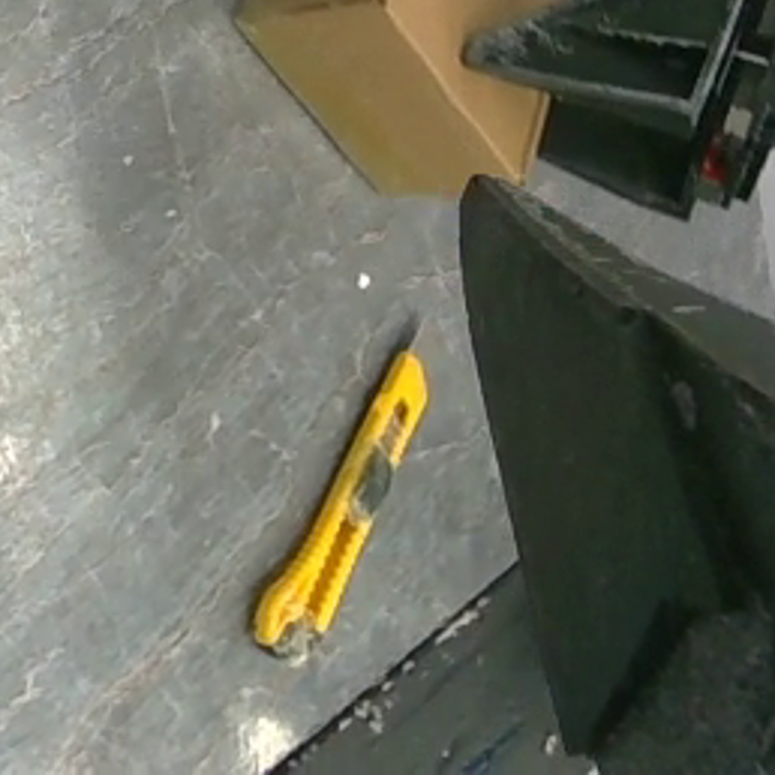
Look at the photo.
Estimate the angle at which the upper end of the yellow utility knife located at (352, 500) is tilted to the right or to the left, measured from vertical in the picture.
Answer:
25° to the right
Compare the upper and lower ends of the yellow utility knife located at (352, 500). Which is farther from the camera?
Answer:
the upper end
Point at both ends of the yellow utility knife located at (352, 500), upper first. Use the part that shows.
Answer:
(422, 354) and (278, 655)
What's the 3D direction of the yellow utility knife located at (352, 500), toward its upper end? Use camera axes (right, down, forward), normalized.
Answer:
[0.40, -0.78, 0.49]
